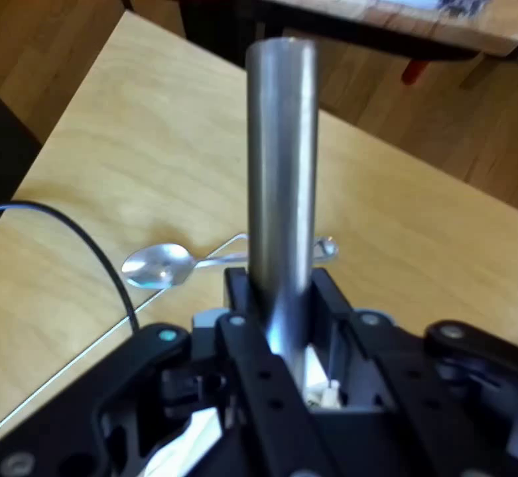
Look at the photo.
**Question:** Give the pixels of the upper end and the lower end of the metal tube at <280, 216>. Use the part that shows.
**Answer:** <279, 38> and <280, 388>

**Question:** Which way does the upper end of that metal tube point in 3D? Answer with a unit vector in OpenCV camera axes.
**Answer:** [-0.02, -0.95, -0.32]

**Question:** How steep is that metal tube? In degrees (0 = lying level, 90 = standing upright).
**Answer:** 24°.

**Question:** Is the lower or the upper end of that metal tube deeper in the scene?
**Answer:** Lower.

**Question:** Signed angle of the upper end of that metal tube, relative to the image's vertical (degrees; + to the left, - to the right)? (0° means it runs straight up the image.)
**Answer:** 0

